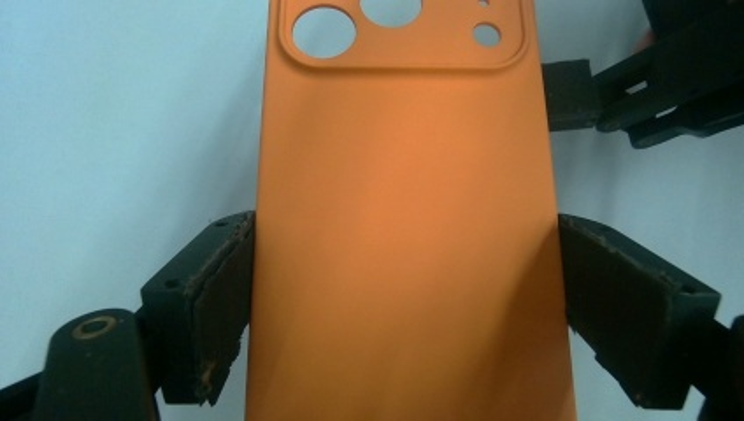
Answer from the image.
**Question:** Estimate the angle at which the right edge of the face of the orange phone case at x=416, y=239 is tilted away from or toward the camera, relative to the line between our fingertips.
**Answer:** Away from the camera by 2 degrees.

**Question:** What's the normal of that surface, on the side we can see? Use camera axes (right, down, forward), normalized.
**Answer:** [0.03, -0.14, -0.99]

